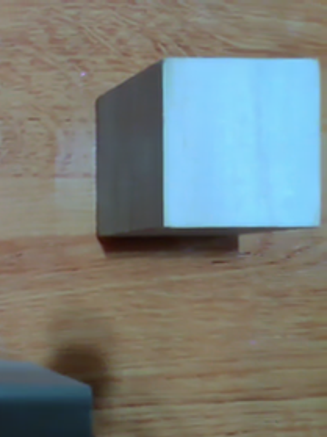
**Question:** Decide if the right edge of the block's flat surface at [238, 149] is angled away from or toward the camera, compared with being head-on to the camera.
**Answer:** Away

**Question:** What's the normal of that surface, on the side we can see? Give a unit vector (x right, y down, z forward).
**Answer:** x=0.46, y=-0.06, z=-0.89

